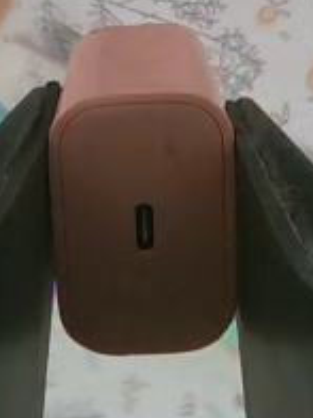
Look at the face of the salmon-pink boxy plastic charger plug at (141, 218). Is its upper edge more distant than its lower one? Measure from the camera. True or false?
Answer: False
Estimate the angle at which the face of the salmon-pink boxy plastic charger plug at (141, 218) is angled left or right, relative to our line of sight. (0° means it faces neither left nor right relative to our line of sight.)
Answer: 3 deg right
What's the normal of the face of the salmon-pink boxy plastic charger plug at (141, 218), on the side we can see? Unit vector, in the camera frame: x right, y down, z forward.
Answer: [0.07, 0.40, -0.91]
